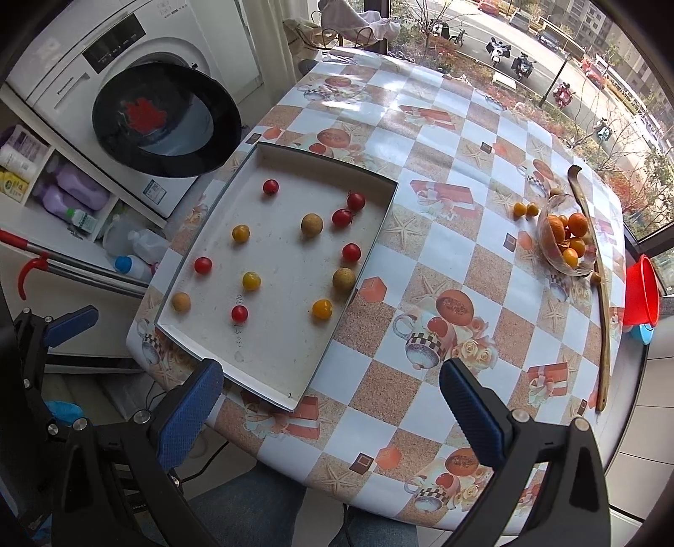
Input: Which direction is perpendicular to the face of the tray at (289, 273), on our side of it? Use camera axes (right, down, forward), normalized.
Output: (-0.04, -0.26, -0.96)
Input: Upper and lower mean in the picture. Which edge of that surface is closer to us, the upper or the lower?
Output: lower
